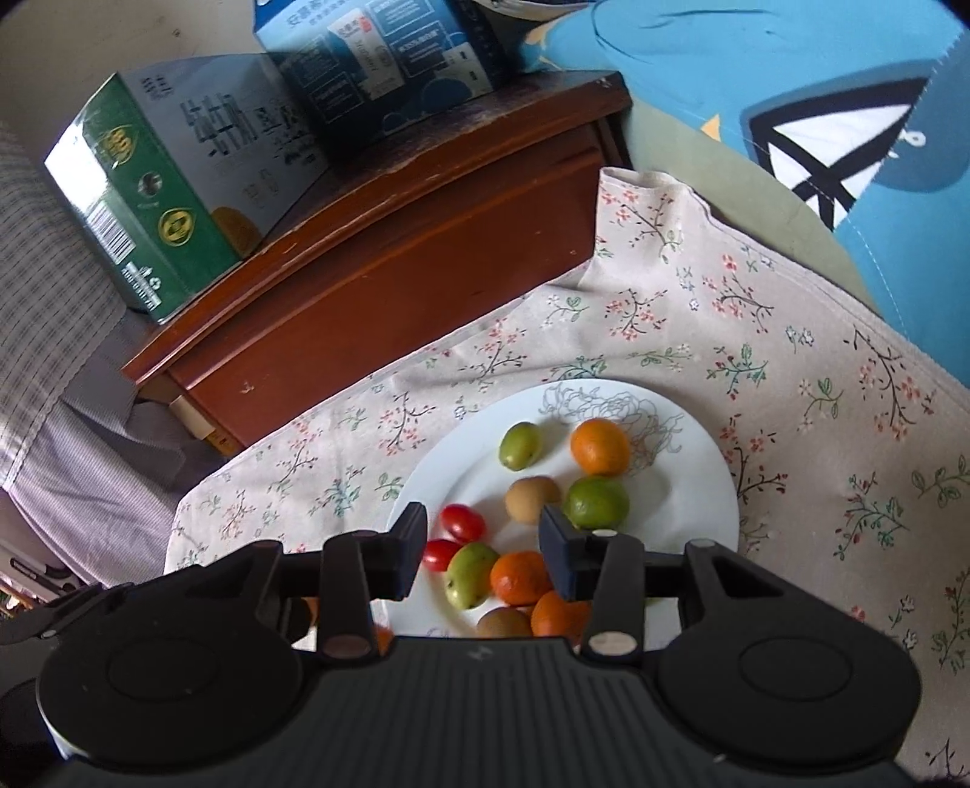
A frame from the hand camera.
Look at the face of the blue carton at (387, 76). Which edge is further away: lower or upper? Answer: Lower
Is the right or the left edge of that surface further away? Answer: Left
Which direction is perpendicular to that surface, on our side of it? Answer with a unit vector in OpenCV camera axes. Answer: x=-0.23, y=0.74, z=-0.63
